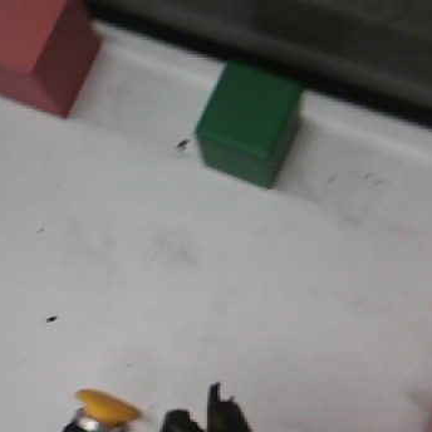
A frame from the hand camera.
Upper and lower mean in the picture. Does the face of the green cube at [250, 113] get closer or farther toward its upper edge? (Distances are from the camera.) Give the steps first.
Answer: Normal (right, down, forward): [-0.15, -0.24, -0.96]
Result: farther
